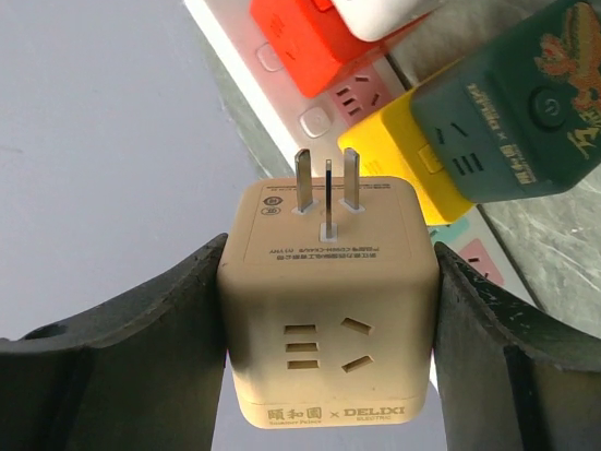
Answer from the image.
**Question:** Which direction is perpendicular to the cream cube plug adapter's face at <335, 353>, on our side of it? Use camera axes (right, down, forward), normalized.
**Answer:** (-0.07, 0.52, -0.85)

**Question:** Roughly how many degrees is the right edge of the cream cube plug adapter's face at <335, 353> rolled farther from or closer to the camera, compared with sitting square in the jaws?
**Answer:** 2° farther

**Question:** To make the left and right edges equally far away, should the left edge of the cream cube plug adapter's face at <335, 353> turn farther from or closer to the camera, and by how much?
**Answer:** 0°

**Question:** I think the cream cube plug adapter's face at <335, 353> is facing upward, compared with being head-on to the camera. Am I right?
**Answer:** no

